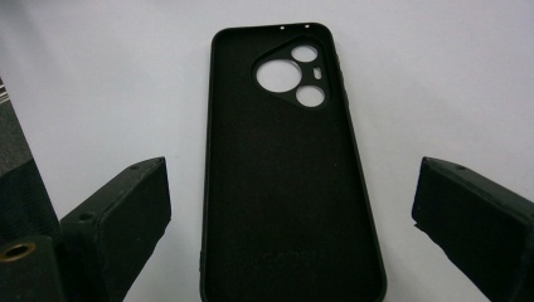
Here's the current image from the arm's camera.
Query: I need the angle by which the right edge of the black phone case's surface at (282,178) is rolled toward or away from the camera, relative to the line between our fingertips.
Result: 2 degrees toward
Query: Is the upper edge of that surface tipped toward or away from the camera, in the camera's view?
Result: away
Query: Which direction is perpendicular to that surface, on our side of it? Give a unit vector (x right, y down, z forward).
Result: x=-0.02, y=-0.45, z=-0.89
